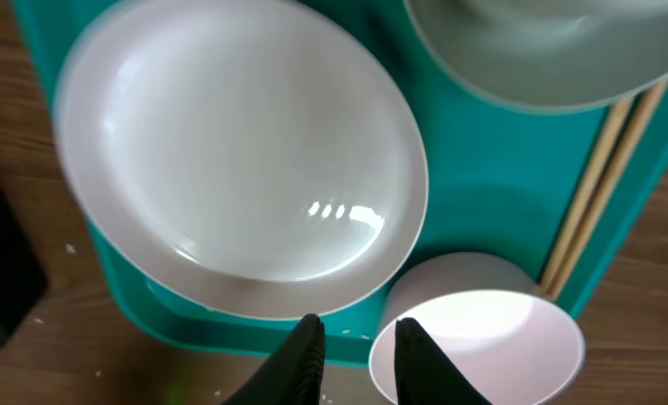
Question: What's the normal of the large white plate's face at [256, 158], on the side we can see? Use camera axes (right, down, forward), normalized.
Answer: [-0.10, 0.55, -0.83]

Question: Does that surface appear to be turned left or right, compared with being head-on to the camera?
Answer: Left

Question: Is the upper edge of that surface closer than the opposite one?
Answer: Yes

